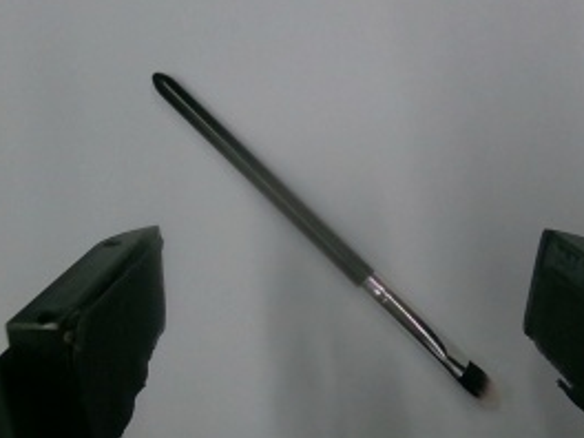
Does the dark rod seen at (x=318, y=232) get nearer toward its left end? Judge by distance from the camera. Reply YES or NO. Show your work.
Ends: left (x=155, y=74); right (x=486, y=394)
Axis, right to left (right, down, forward): [-0.70, -0.69, 0.18]
Result: NO
